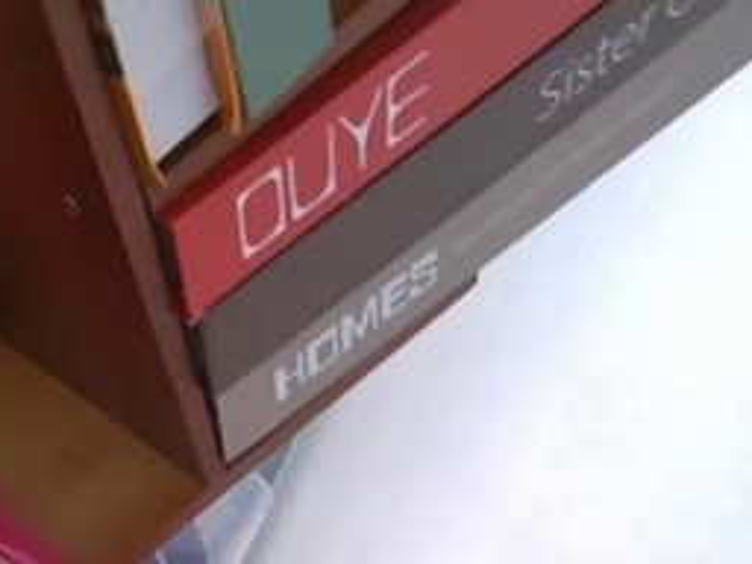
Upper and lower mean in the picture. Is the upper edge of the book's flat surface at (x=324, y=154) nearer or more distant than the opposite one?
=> nearer
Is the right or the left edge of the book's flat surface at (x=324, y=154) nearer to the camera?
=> left
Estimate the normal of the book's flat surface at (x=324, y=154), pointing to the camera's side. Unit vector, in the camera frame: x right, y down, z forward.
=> [0.73, 0.43, -0.54]
